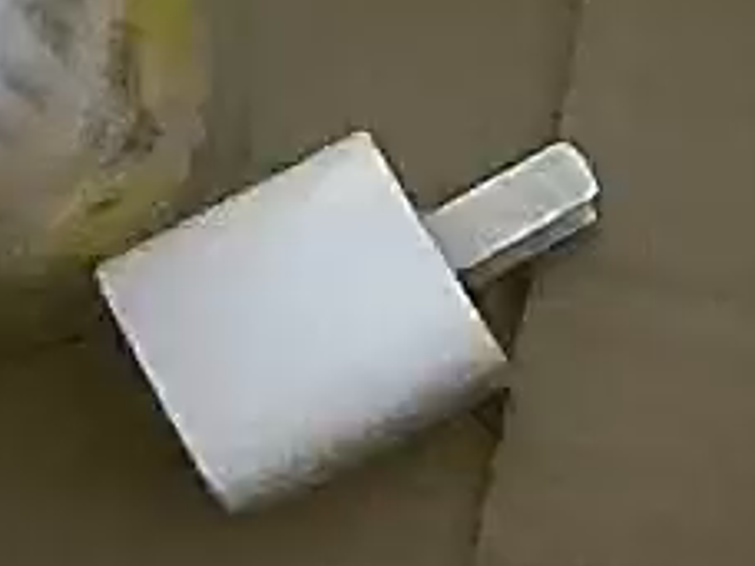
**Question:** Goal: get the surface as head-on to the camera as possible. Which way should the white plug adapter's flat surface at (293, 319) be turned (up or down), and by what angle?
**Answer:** turn it 5 degrees down

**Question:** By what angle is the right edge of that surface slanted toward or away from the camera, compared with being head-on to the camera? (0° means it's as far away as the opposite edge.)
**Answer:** 5 degrees toward

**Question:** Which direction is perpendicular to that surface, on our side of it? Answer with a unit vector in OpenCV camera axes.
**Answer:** (-0.06, -0.11, -0.99)

